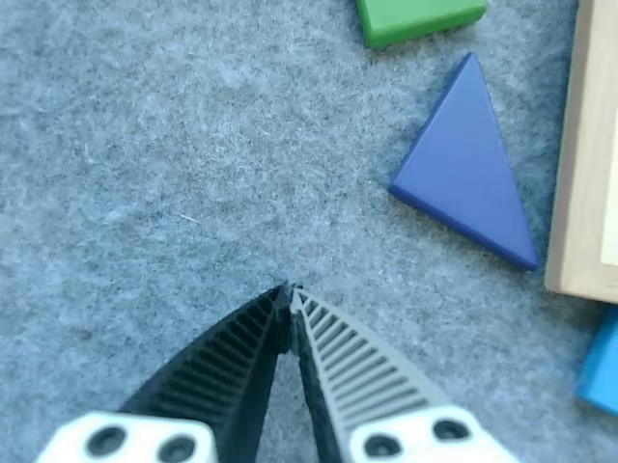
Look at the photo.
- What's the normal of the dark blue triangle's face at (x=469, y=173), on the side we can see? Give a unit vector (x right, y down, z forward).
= (-0.04, -0.06, -1.00)
